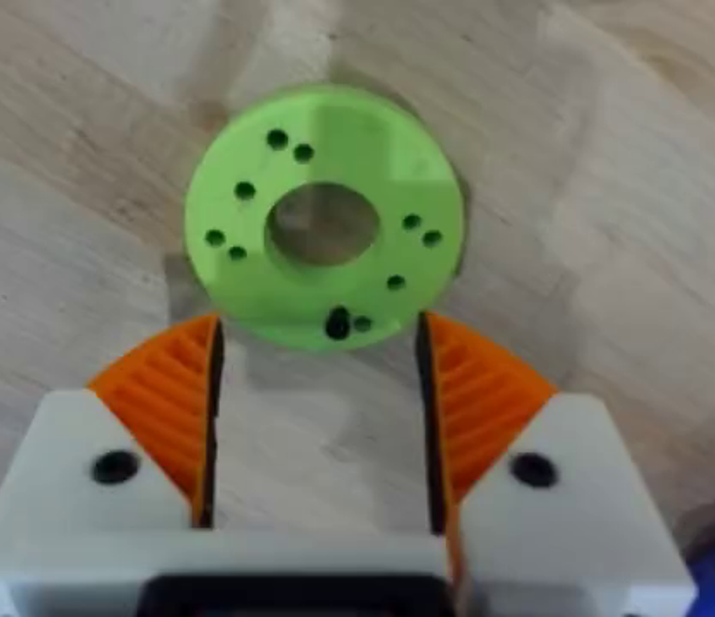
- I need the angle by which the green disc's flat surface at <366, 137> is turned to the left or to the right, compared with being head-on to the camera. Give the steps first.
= Normal (right, down, forward): (0.02, 0.49, -0.87)
Result: 2° to the right.
